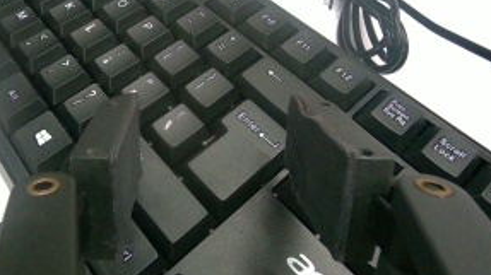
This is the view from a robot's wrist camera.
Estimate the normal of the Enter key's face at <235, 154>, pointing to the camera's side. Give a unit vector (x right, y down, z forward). [0.13, -0.45, -0.88]
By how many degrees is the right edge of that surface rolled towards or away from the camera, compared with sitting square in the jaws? 2 degrees towards
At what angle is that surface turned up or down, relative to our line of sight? 24 degrees up
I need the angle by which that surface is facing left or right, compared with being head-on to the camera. 7 degrees right
